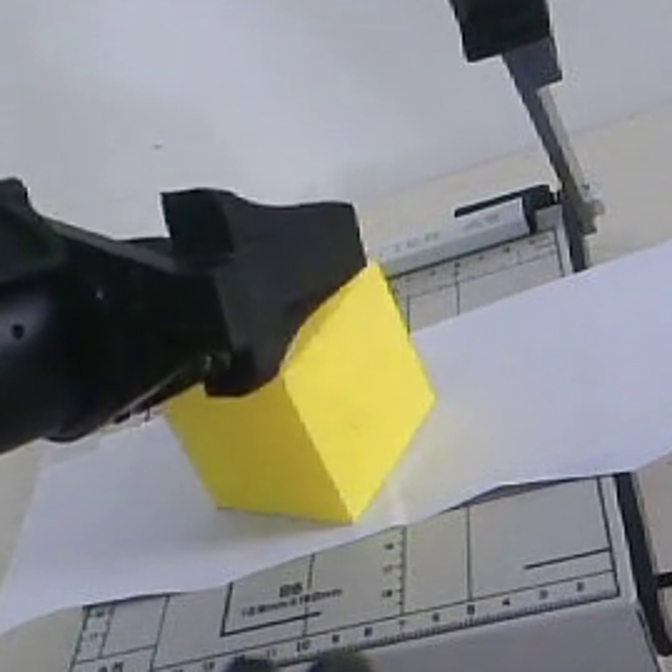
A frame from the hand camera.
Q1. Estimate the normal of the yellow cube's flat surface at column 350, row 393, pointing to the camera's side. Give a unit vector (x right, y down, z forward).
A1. [0.79, 0.03, -0.61]

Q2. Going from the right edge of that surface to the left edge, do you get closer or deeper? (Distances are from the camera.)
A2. closer

